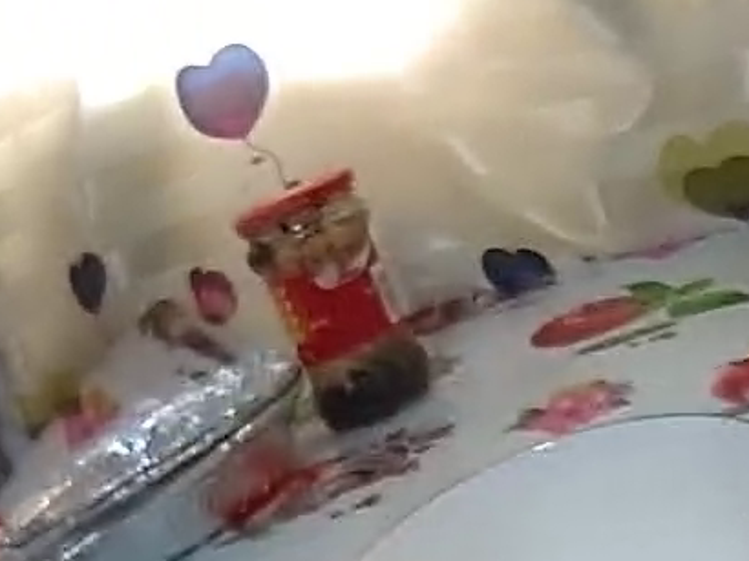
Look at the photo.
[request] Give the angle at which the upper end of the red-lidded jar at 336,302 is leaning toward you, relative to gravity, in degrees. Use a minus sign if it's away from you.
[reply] 0
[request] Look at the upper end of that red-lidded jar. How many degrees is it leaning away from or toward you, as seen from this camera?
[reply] 10 deg toward
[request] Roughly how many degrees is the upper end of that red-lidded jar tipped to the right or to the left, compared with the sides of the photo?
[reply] 23 deg left
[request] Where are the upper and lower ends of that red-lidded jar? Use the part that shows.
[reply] 289,187 and 385,418
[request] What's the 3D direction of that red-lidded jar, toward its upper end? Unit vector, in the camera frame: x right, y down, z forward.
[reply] [-0.38, -0.91, -0.16]
